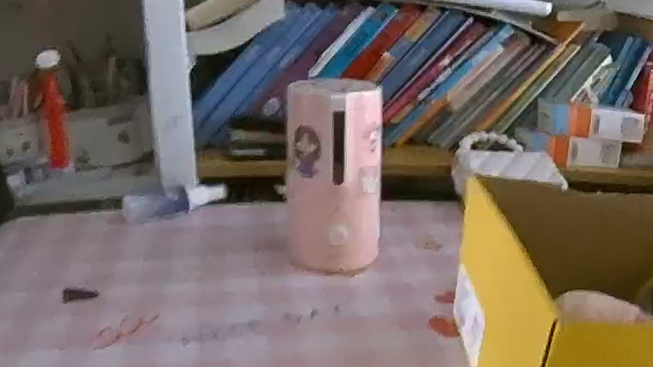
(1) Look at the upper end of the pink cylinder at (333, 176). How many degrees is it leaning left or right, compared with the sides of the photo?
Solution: Right by 1 degree.
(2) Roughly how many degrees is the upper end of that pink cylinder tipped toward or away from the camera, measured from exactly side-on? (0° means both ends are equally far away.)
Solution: Toward by 16 degrees.
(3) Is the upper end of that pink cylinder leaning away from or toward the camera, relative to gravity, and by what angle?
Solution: Away by 1 degree.
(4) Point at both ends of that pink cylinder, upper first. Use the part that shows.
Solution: (333, 79) and (331, 273)
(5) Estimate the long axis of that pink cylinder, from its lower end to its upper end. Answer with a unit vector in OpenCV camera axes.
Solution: [0.01, -0.96, -0.29]
